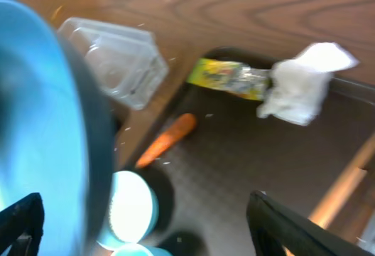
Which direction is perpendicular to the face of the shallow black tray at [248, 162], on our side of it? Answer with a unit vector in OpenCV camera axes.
(-0.35, -0.36, -0.87)
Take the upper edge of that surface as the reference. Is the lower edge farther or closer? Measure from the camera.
Closer
